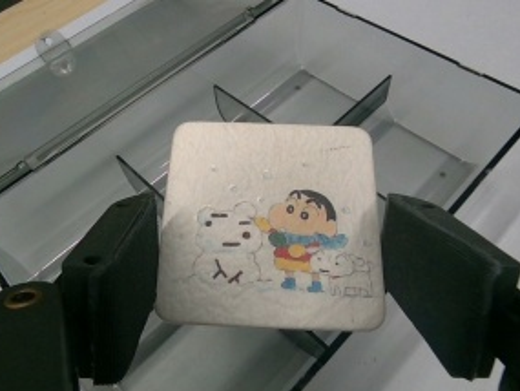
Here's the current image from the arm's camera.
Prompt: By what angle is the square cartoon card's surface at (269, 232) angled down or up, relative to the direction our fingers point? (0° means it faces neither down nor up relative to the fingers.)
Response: Up by 38°.

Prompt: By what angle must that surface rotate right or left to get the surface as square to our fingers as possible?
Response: Turn it right by 1°.

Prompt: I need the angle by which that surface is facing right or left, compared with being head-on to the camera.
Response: Right by 3°.

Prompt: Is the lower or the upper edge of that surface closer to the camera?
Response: Lower.

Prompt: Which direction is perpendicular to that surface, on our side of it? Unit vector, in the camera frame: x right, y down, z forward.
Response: x=0.02, y=-0.41, z=-0.91

